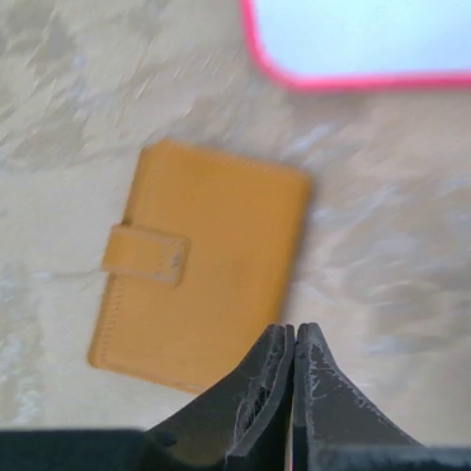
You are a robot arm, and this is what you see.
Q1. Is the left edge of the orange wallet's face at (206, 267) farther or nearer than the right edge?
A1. Farther.

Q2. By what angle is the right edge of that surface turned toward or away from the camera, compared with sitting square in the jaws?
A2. 8° toward.

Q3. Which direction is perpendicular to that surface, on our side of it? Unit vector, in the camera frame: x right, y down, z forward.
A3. (-0.28, -0.13, -0.95)

